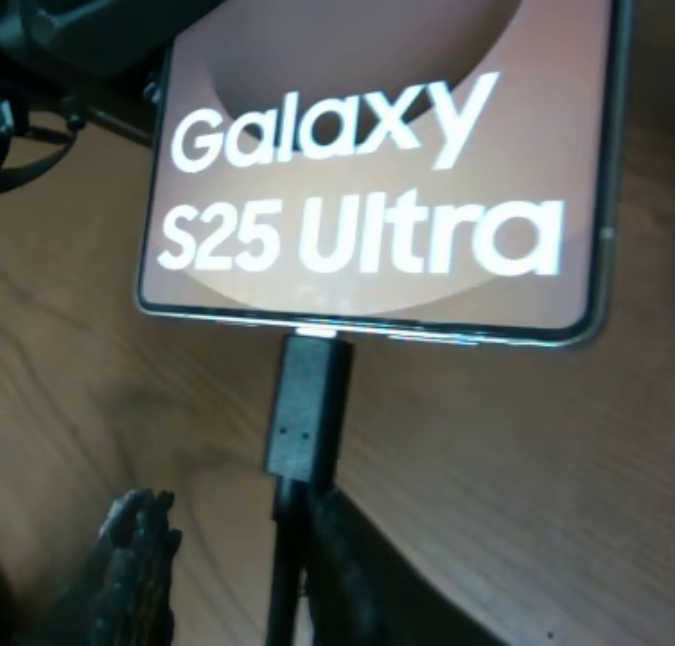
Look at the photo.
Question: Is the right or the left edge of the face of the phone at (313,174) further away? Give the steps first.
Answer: Normal (right, down, forward): (-0.31, -0.16, -0.94)
Result: Left.

